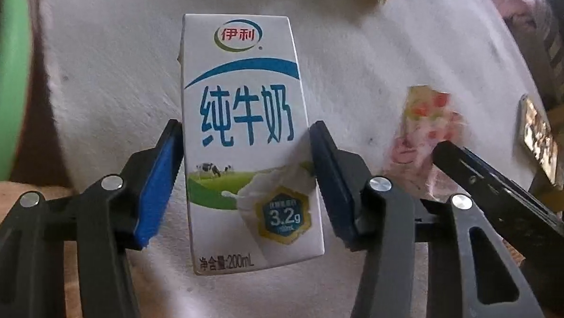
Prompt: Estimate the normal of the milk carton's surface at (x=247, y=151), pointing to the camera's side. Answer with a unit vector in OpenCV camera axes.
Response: (0.25, -0.19, -0.95)

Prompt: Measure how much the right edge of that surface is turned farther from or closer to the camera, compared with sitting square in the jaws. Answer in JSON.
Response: {"direction": "farther", "degrees": 7}

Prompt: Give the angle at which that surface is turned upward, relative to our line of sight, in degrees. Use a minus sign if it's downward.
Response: 12

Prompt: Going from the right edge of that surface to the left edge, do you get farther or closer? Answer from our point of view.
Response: Closer

